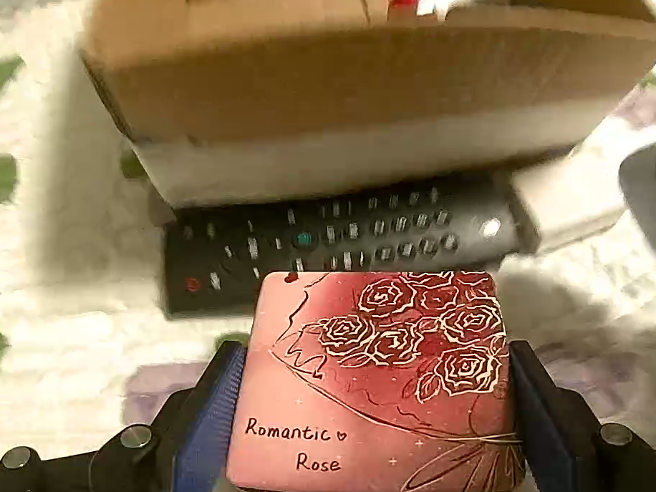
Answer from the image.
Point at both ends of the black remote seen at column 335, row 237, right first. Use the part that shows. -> column 513, row 207 and column 158, row 267
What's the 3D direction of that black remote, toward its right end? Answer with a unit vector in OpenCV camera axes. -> (0.98, -0.17, 0.07)
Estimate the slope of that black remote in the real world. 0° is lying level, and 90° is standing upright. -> 2°
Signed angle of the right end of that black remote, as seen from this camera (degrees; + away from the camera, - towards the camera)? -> 6
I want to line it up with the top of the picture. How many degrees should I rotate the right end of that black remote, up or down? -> turn it 10° down
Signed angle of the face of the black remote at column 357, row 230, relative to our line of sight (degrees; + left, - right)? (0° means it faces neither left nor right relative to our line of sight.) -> -3
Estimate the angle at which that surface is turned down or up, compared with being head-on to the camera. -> 29° up
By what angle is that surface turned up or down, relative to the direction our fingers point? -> 44° up
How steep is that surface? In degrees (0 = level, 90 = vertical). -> 6°
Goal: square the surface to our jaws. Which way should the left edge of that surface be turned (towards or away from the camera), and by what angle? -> turn it 4° away from the camera
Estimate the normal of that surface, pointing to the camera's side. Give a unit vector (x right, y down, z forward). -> (-0.01, -0.45, -0.89)
